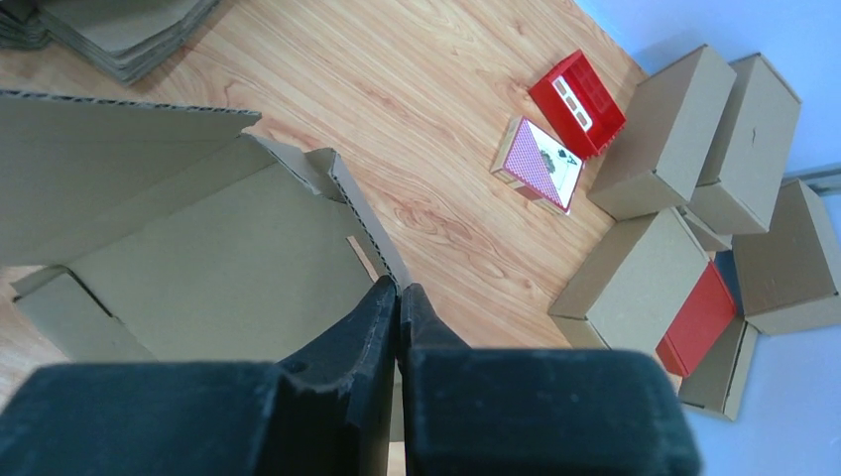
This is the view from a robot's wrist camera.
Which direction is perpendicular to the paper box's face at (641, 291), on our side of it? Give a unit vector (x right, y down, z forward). (0.40, -0.11, -0.91)
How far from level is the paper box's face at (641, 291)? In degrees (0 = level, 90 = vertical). 1 degree.
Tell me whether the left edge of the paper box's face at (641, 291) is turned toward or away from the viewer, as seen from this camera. Toward.
